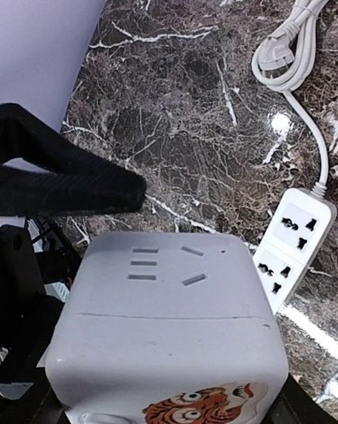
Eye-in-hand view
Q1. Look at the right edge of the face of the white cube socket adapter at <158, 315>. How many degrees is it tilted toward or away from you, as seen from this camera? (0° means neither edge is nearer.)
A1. 0 degrees

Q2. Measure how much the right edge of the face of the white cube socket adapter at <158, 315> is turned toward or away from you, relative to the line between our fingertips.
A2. 2 degrees away from me

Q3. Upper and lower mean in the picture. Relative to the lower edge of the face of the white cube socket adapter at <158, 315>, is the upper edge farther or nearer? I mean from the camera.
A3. farther

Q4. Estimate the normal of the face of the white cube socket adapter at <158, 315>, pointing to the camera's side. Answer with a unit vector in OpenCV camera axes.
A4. [0.02, -0.88, -0.47]

